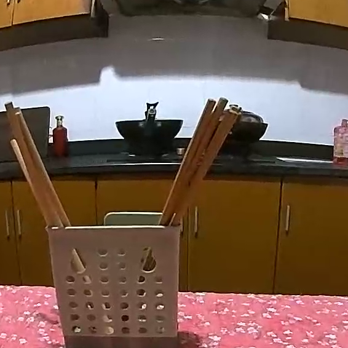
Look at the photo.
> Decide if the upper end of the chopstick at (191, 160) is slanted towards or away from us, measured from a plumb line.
towards
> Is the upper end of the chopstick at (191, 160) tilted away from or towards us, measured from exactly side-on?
towards
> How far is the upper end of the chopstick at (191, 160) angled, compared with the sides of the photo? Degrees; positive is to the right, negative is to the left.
23
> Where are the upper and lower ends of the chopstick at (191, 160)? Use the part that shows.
(219, 96) and (163, 226)
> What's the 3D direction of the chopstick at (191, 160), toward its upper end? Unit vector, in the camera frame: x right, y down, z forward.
[0.35, -0.87, -0.36]
